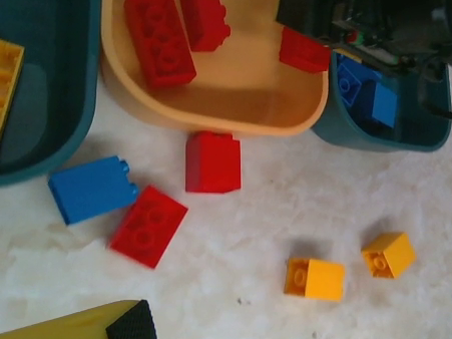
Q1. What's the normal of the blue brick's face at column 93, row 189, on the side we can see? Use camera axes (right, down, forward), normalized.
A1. (0.41, -0.15, -0.90)

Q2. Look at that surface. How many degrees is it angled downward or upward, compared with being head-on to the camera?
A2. 6° up

